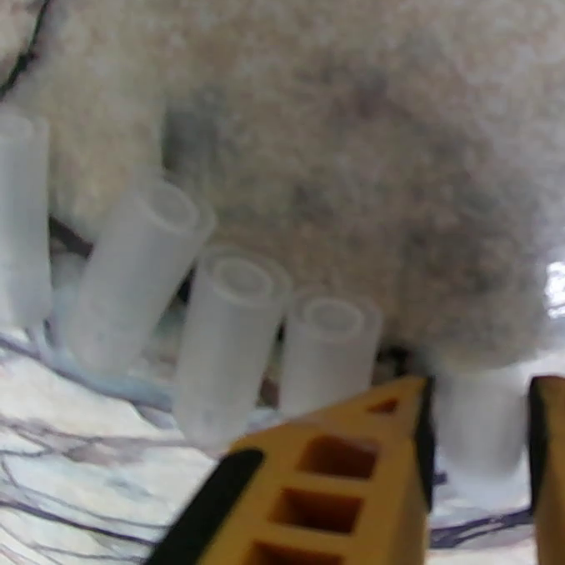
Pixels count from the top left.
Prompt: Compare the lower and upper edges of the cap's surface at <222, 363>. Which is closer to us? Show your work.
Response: Normal (right, down, forward): (-0.07, 0.57, -0.82)
Result: Upper

